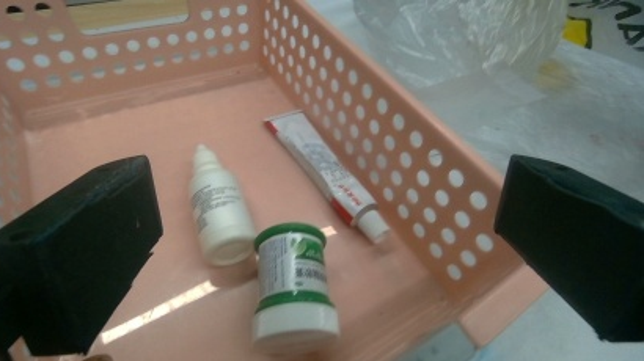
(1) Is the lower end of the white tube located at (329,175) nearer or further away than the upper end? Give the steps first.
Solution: Ends: lower (383,238); upper (275,111)
Axis, upper to lower (right, down, forward): [0.53, 0.65, -0.54]
Result: nearer
